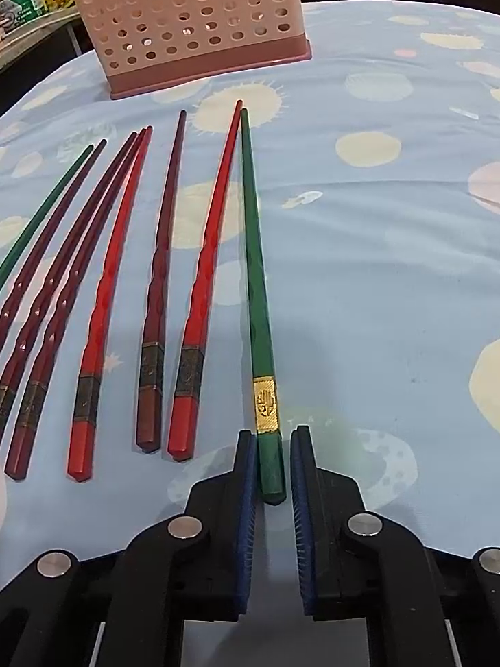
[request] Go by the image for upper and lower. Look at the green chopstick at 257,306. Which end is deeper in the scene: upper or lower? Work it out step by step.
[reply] Ends: lower 274,504; upper 243,108
Axis, upper to lower (right, down, forward): [0.05, 0.81, -0.59]
Result: Upper.
